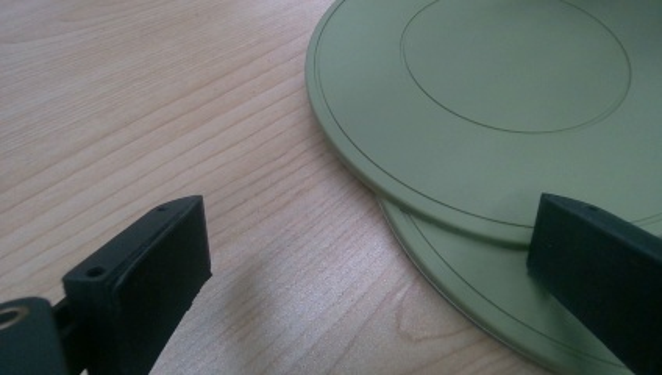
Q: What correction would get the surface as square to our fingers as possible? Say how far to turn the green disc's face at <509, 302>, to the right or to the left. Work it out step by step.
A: Normal (right, down, forward): [-0.10, -0.40, -0.91]
Fingers: [0.00, -0.30, 0.95]
Result: Turn it to the right by 7 degrees
